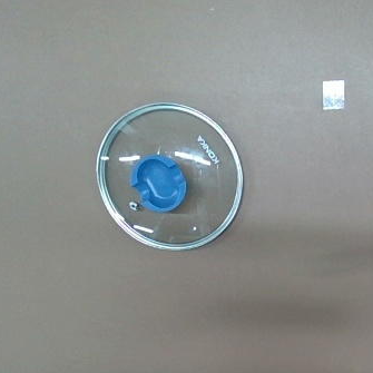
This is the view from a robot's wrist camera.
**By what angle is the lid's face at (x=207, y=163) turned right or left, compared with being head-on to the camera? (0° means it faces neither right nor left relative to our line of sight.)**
12° left

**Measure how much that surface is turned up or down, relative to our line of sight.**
2° down

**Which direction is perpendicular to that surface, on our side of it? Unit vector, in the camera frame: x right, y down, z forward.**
x=-0.24, y=0.09, z=-0.97

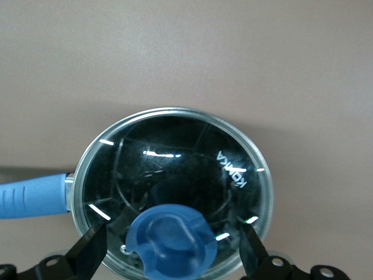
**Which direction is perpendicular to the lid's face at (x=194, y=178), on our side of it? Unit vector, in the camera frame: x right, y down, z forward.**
x=-0.04, y=0.11, z=-0.99

